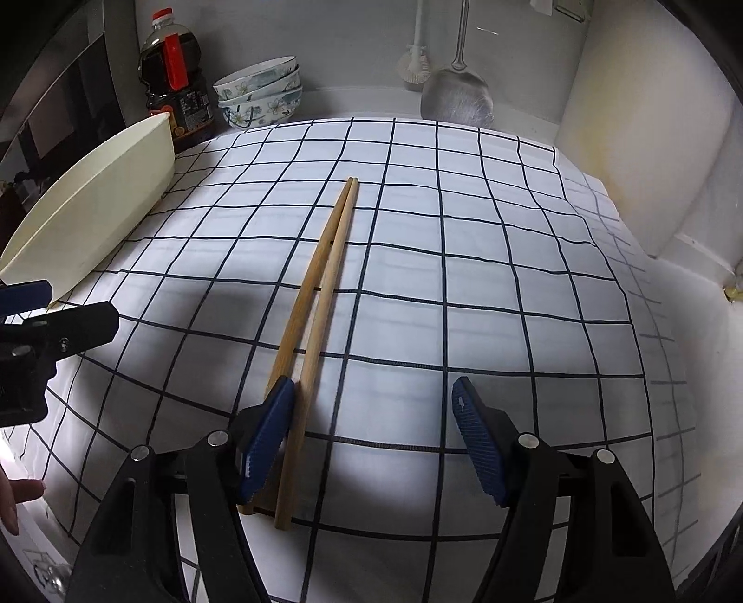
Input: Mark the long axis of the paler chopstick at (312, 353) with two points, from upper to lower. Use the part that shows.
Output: (357, 179) and (281, 529)
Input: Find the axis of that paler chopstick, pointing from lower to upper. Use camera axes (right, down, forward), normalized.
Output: (0.10, -0.80, 0.60)
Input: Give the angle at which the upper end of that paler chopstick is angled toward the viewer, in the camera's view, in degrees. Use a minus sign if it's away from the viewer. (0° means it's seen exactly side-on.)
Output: -37
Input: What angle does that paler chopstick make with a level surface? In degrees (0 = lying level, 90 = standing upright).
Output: 0 deg
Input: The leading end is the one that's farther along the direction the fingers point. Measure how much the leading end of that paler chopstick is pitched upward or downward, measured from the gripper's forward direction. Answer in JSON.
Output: {"direction": "up", "degrees": 41}
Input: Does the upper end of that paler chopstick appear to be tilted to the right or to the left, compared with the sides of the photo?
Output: Right
